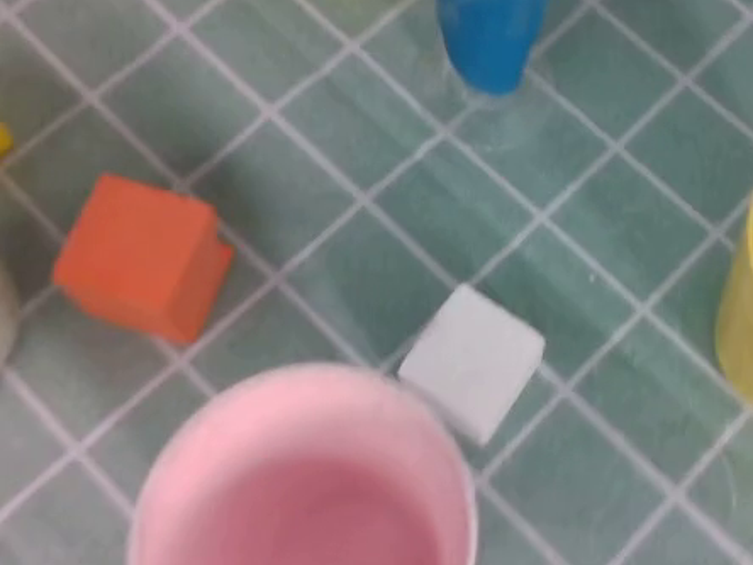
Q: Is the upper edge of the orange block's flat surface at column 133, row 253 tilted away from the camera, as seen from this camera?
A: yes
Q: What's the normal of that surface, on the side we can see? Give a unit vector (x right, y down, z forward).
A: [-0.02, -0.32, -0.95]
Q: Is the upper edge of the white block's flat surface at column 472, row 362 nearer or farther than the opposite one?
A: farther
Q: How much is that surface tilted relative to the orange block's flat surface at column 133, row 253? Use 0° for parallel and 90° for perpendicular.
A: 3°
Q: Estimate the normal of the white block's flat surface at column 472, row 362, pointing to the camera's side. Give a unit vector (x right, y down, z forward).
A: [-0.03, -0.36, -0.93]
